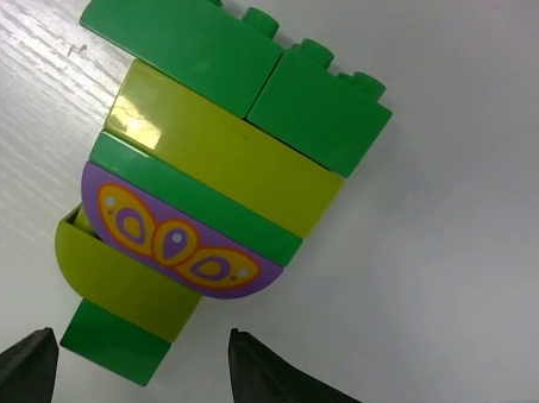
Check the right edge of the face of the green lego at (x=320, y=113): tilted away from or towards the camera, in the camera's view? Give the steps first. Normal (right, down, forward): (0.14, 0.20, -0.97)
Result: Away from the camera.
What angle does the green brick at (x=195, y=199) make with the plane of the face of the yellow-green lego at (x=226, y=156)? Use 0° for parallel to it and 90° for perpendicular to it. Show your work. Ends: left (x=95, y=144); right (x=294, y=254)
Axis, right to left (right, down, forward): (-0.84, -0.49, -0.22)
Other normal: (0.13, 0.22, -0.97)
Result: 0°.
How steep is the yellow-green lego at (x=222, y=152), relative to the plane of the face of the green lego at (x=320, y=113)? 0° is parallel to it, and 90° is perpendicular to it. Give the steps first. Ends: right (x=324, y=211); left (x=118, y=92)
Axis, left to right (right, down, forward): (0.84, 0.50, 0.22)
Other normal: (0.14, 0.20, -0.97)
Result: 0°.
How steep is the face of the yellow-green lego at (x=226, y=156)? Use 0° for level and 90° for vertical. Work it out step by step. Normal (right, down, forward): (0.13, 0.22, -0.97)
Up: (0.12, 0.22, -0.97)
Result: 1°.
